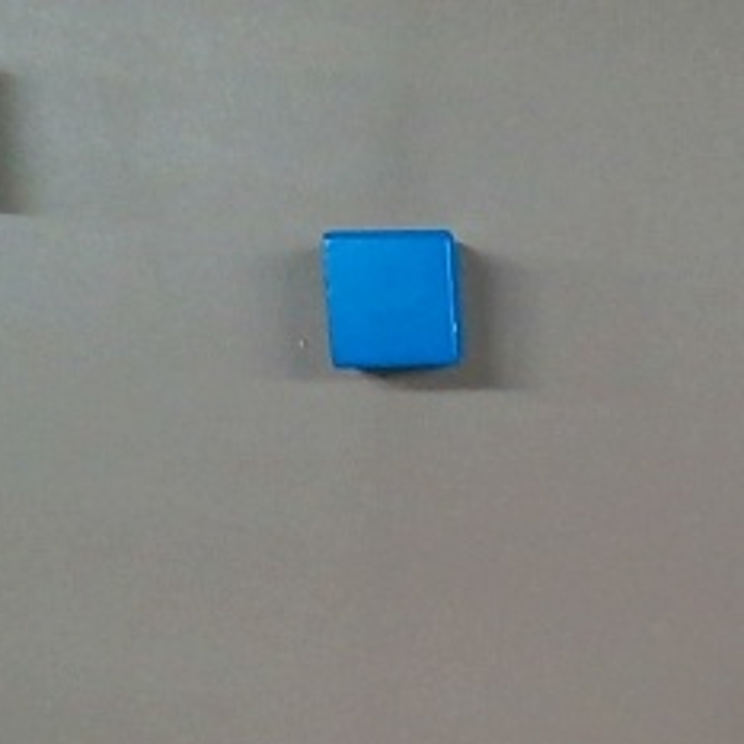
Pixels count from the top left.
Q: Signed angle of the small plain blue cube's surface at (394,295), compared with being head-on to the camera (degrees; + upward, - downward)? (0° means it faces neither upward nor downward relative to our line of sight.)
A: -2
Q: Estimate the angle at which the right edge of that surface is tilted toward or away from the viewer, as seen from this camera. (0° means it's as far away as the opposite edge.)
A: 8 degrees toward the viewer
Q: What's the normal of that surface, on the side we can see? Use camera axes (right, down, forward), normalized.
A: (-0.15, 0.10, -0.98)
